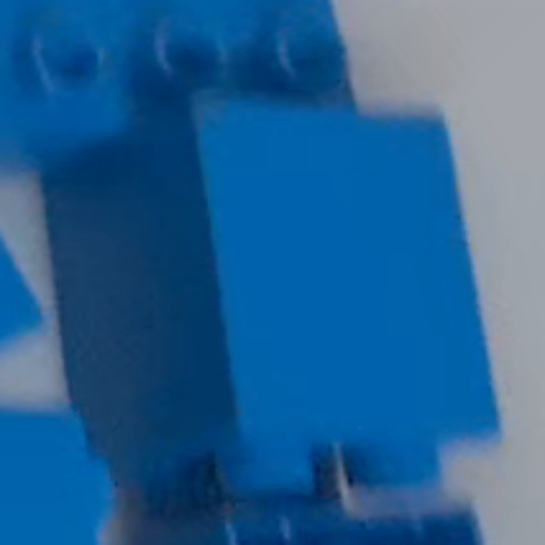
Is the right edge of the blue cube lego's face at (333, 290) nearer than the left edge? no
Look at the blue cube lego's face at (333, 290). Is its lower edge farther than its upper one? no
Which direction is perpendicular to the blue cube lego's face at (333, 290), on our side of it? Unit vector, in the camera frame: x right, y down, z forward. [0.57, -0.24, -0.79]
